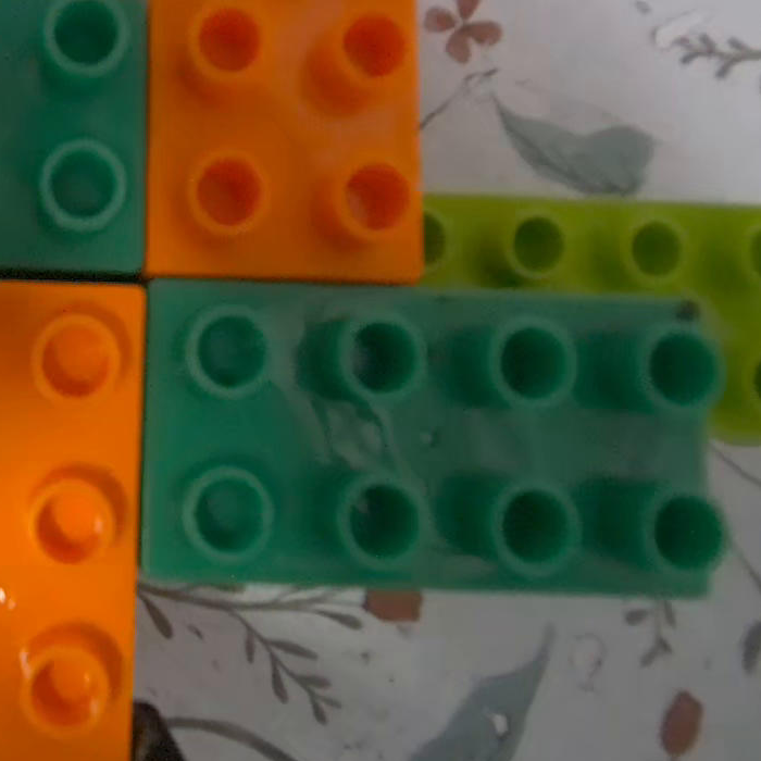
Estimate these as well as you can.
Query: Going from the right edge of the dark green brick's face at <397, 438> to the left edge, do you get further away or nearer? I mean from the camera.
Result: nearer
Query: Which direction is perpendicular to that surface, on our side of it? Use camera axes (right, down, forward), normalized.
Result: [0.47, 0.03, -0.88]
